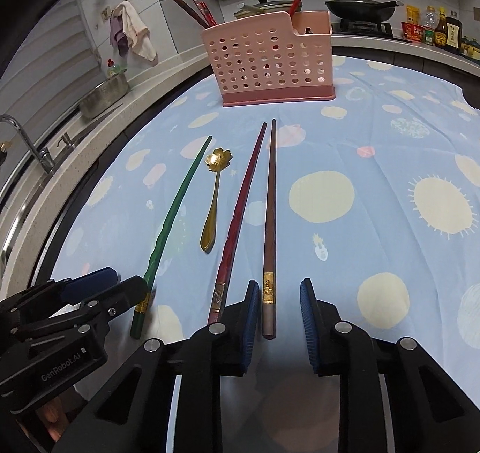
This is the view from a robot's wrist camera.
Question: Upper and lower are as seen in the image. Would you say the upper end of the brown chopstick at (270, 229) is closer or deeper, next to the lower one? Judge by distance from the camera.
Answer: deeper

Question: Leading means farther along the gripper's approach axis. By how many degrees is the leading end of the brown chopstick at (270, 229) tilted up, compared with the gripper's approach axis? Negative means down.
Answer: 41

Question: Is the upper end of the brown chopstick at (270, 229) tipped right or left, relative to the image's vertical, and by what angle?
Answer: 1 degree right

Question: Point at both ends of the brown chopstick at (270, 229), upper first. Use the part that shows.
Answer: (274, 119) and (268, 339)

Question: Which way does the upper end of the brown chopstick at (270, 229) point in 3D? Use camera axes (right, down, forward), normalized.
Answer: [0.10, -0.81, 0.58]

